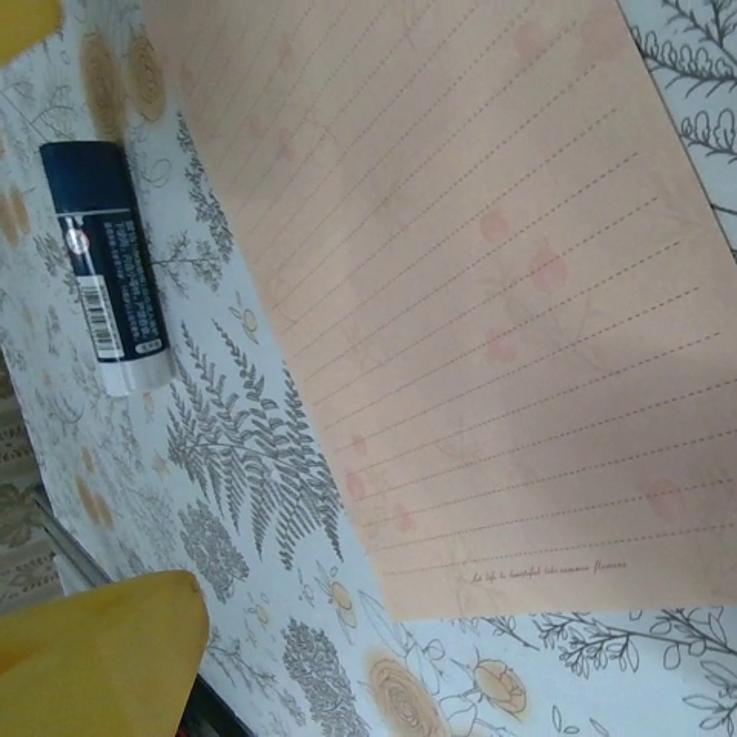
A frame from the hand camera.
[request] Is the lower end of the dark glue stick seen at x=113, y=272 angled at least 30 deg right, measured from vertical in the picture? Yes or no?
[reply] No
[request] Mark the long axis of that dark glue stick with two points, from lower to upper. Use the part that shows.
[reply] x=143, y=391 and x=79, y=141
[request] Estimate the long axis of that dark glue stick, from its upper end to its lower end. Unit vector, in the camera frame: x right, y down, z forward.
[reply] (0.13, 0.95, 0.29)
